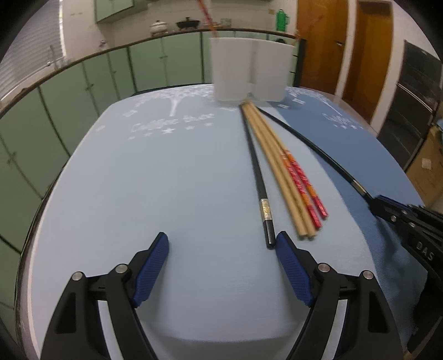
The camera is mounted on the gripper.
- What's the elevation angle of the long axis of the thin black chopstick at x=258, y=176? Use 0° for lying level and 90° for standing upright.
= 1°
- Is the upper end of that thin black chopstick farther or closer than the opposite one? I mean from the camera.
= farther
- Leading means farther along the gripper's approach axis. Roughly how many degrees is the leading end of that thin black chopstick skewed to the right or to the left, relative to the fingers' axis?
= to the left by 1°
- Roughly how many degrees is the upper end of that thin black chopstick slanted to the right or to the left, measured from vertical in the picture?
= to the left by 13°
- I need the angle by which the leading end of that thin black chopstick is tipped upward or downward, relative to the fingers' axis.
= upward by 35°
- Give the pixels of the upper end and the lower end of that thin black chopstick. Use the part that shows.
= x=239, y=105 and x=271, y=248
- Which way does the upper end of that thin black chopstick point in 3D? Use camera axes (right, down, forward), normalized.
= (-0.02, -0.74, 0.68)
